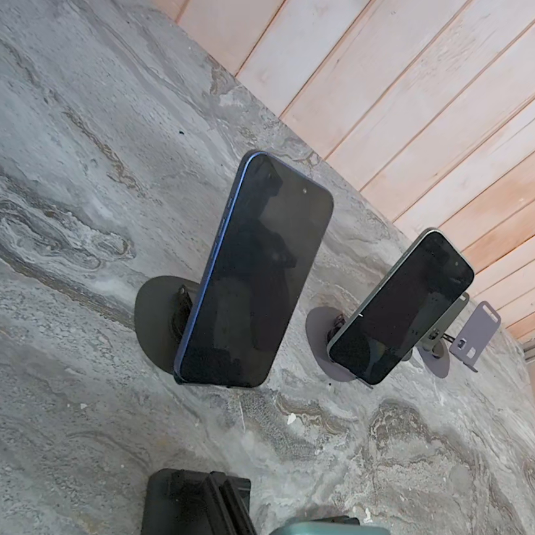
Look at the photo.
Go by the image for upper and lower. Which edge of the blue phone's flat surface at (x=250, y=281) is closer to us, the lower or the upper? Upper
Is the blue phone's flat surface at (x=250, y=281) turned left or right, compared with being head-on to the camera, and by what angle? 26° right
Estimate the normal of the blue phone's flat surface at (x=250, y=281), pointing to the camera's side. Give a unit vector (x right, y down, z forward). x=0.44, y=0.31, z=-0.84
